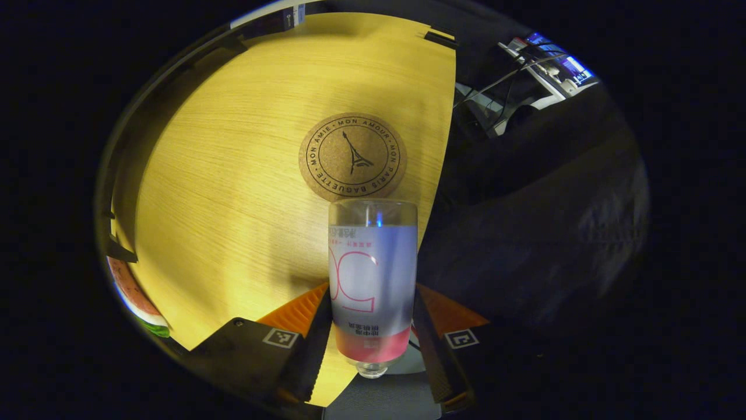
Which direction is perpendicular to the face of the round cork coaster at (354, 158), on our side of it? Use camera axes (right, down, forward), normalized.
[0.18, -0.07, -0.98]

